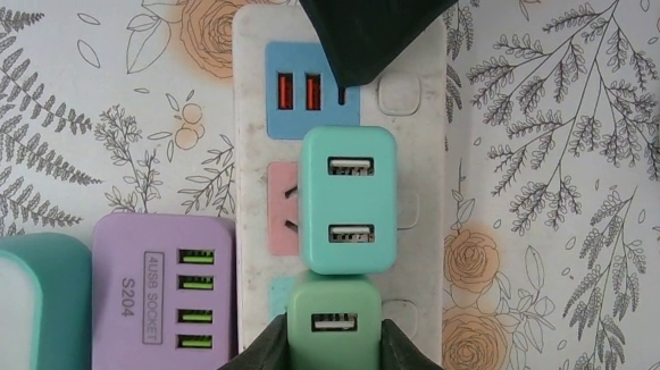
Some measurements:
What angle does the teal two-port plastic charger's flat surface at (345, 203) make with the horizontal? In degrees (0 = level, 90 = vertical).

1°

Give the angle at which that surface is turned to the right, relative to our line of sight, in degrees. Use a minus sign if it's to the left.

7

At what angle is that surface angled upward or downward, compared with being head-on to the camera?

4° up

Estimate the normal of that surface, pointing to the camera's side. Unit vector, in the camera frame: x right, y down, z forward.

[0.08, -0.11, -0.99]

